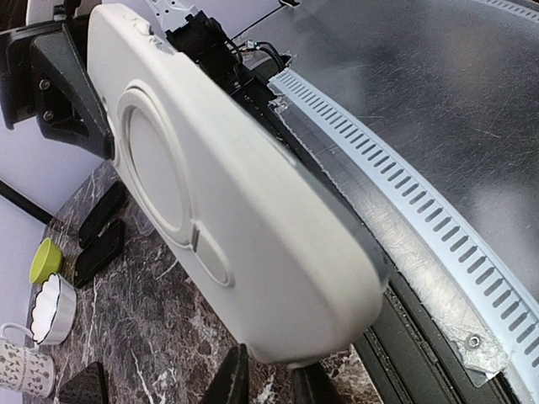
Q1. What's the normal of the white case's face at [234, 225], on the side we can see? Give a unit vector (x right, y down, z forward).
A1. [-0.72, 0.37, -0.58]

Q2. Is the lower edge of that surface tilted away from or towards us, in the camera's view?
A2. away

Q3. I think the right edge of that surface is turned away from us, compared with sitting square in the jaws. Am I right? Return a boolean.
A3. false

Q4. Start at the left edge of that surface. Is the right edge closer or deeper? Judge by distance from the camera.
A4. closer

